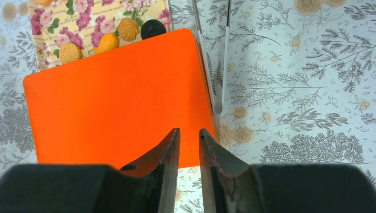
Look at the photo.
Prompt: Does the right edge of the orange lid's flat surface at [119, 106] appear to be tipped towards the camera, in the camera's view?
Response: yes

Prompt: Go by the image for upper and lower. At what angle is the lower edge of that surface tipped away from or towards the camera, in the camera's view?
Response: 5 degrees away

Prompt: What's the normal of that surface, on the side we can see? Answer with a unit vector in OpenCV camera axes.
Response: x=-0.21, y=0.07, z=-0.97

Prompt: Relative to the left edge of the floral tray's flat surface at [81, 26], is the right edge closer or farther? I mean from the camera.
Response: closer

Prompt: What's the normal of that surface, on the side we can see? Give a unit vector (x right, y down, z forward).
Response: x=-0.20, y=0.02, z=-0.98

